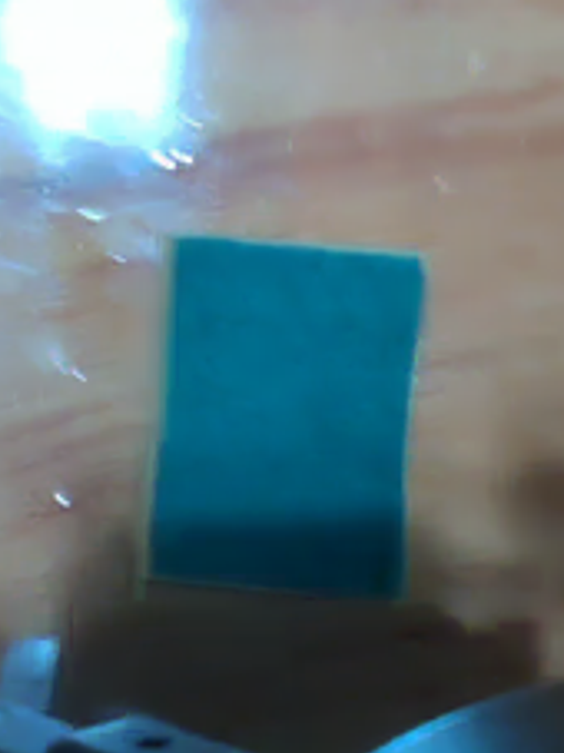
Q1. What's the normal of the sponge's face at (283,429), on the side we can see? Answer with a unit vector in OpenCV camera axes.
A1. (0.14, 0.08, -0.99)

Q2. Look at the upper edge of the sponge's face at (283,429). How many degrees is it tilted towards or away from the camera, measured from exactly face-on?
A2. towards the camera by 6 degrees

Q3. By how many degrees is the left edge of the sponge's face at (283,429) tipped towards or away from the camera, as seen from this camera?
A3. towards the camera by 8 degrees

